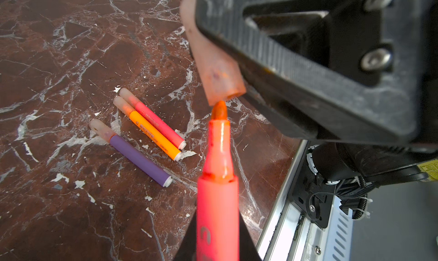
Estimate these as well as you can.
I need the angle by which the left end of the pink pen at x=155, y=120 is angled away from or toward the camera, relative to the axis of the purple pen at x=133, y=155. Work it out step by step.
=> Ends: left x=121, y=89; right x=184, y=147
Axis, right to left (right, down, forward): (-0.78, -0.63, 0.09)
Other ends: left x=90, y=121; right x=170, y=184
Other axis, right to left: (-0.82, -0.57, 0.04)
Result: 2° away from the camera
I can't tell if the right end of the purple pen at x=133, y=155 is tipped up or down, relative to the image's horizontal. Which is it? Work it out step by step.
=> Ends: right x=170, y=184; left x=90, y=121
Result: down
